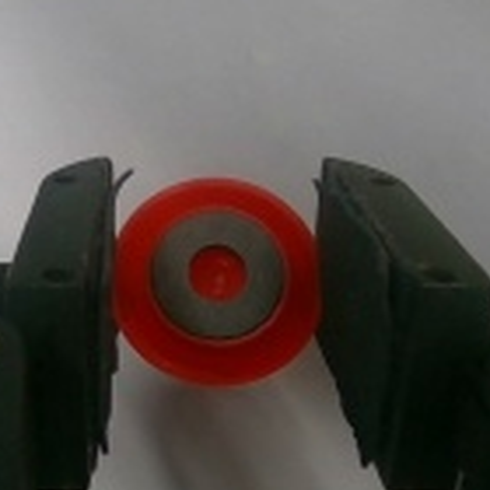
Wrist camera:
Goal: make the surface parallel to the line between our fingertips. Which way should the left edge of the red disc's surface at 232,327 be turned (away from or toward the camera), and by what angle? Turn it 2 degrees away from the camera.
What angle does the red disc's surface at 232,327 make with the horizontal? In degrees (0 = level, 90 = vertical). 31 degrees.
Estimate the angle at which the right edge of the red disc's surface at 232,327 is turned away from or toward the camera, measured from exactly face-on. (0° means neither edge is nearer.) 8 degrees away.
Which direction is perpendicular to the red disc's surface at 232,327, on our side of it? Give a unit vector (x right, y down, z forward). (0.15, 0.05, -0.99)
